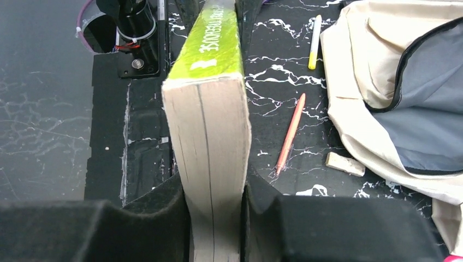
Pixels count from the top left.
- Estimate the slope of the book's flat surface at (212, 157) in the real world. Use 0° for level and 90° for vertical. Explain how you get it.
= Normal (right, down, forward): (0.01, 0.49, -0.87)
Up: (0.04, -0.37, -0.93)
Result: 51°
